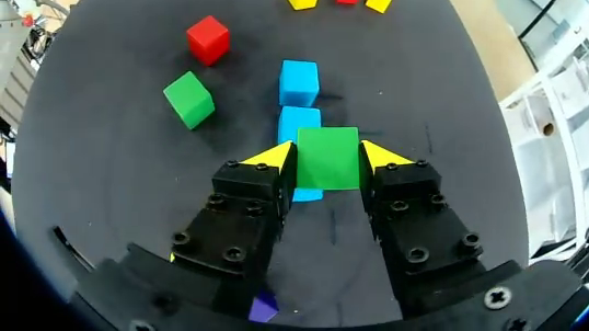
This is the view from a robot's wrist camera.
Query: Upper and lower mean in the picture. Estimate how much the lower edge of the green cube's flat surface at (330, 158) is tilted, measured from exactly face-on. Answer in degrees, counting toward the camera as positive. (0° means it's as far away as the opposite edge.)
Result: 6
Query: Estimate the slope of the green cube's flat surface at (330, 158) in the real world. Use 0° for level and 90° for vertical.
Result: 16 degrees
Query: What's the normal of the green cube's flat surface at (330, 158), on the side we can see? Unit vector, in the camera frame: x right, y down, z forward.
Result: [-0.10, -0.07, -0.99]
